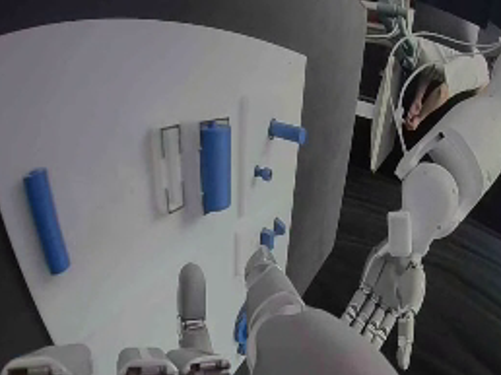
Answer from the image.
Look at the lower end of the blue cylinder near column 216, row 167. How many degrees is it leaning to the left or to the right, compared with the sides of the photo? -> to the right by 2°
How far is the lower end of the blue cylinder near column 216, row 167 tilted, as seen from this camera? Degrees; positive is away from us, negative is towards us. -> 18
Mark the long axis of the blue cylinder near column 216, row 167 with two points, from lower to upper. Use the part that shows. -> column 217, row 212 and column 214, row 122
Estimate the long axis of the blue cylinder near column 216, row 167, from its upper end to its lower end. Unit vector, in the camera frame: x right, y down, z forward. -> (-0.03, 0.93, 0.36)
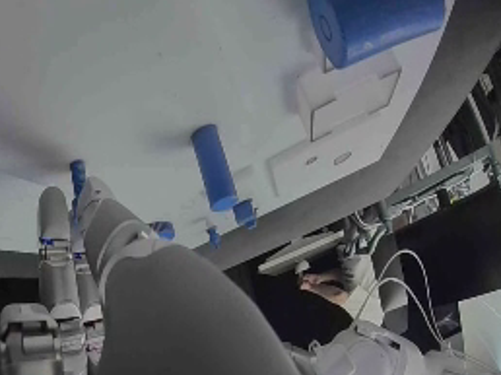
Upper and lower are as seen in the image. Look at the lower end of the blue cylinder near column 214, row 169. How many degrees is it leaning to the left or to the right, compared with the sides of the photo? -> to the right by 16°
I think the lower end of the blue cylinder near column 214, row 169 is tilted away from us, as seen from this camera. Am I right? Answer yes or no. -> no
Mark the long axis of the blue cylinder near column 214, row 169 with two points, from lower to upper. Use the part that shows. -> column 226, row 210 and column 202, row 127
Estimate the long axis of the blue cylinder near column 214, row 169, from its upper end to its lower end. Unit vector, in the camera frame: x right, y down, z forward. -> (0.32, 0.88, -0.36)
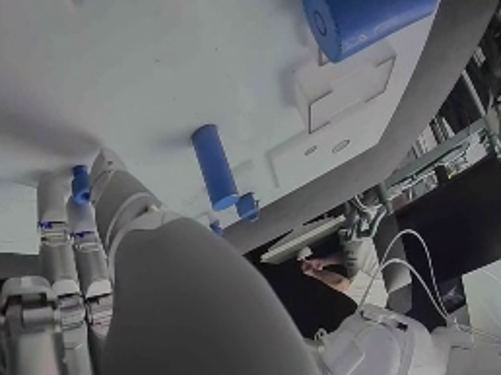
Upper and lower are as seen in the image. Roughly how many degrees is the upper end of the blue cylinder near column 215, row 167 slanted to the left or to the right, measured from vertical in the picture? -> to the left by 19°
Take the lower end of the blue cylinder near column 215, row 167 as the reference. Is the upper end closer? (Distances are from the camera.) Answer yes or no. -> no
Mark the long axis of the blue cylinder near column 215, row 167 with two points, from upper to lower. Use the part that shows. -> column 201, row 128 and column 228, row 207
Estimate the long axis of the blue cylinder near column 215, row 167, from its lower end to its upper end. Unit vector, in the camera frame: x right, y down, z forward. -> (-0.38, -0.86, 0.35)
